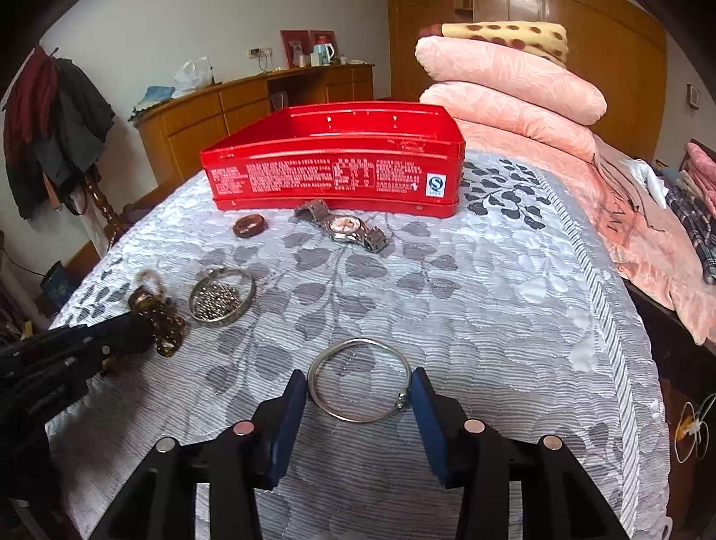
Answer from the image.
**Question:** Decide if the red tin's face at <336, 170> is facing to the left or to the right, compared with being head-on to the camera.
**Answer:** to the left

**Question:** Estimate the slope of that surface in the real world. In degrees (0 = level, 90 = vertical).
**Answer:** 89°

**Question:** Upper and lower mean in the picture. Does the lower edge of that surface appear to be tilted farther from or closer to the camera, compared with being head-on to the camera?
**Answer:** farther from the camera

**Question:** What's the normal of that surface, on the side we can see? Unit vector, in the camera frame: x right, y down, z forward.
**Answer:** [-0.19, 0.66, -0.73]

